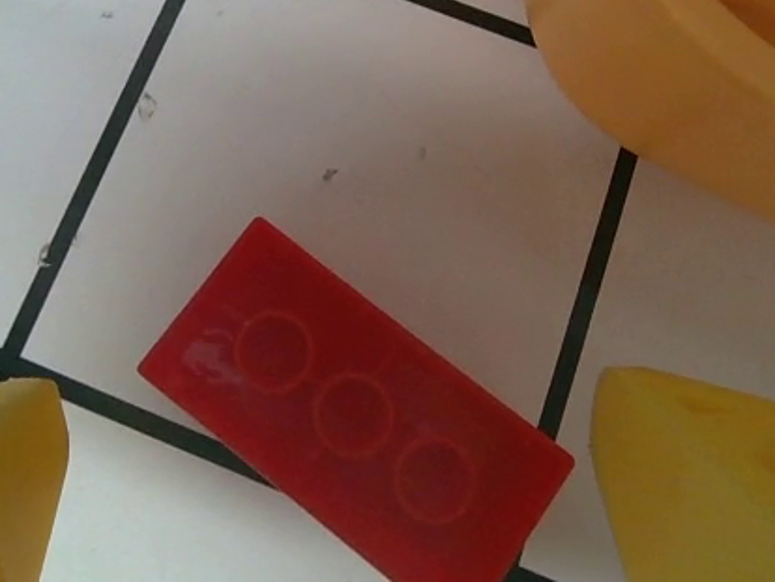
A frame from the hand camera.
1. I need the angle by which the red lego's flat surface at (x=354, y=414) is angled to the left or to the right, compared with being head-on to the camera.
0°
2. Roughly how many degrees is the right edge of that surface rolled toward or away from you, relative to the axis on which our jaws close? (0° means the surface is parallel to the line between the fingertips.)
toward by 2°
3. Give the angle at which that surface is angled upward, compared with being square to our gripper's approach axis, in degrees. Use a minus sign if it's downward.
35
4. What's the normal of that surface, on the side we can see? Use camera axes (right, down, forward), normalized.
(0.05, 0.05, -1.00)
